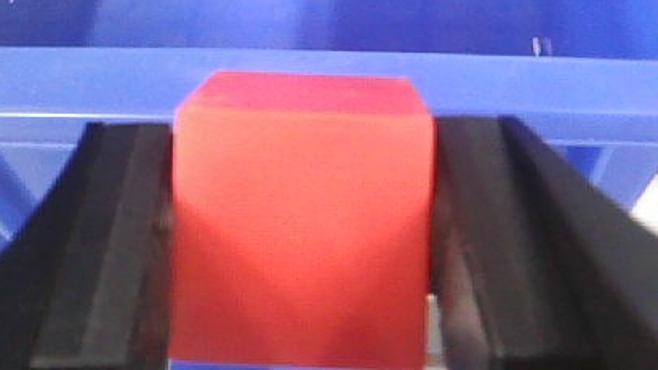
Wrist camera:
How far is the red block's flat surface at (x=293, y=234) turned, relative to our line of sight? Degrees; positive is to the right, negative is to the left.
0
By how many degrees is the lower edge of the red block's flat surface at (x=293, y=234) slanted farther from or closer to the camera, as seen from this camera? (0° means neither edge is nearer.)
22 deg farther
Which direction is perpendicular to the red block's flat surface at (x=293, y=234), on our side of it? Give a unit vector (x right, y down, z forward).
(0.04, 0.32, -0.95)
